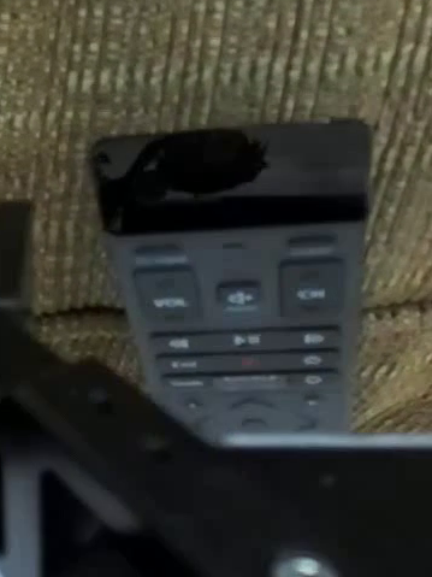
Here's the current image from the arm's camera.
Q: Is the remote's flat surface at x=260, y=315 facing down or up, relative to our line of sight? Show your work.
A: Normal (right, down, forward): (-0.01, 0.82, -0.58)
Result: down
